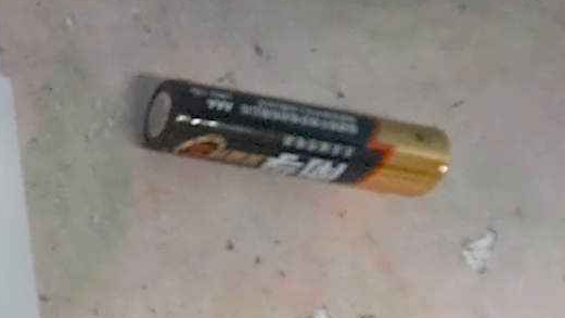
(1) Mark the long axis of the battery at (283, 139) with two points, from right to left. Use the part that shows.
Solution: (446, 172) and (145, 111)
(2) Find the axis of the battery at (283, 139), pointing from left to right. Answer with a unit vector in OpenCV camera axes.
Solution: (0.85, 0.21, 0.48)
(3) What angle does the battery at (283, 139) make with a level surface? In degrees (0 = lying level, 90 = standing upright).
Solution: 2 degrees
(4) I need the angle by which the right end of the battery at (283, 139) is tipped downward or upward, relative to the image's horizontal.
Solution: down by 11 degrees
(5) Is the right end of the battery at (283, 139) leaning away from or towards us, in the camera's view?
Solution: away
